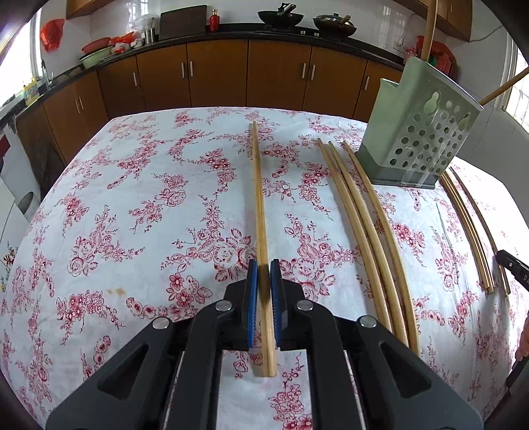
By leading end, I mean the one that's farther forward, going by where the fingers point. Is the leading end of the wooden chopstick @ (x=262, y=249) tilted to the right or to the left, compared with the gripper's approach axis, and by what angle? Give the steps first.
Ends: upper (x=254, y=121); lower (x=270, y=376)
Axis, lower to upper (right, down, forward): [-0.06, -0.78, 0.62]
Fingers: [-0.01, -0.26, 0.96]
Result: Left by 4 degrees.
